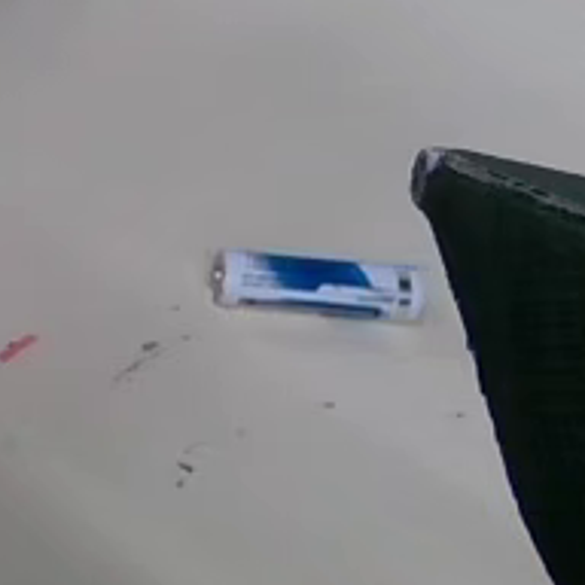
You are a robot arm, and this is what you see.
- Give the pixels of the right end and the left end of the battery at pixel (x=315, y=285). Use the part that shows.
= (x=425, y=294) and (x=211, y=275)
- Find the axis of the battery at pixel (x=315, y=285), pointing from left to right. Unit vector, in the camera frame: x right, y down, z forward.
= [0.95, 0.07, 0.29]
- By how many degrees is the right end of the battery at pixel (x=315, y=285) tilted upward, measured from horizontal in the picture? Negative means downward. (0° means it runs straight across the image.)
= -5
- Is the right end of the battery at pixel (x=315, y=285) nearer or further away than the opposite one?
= Further away.
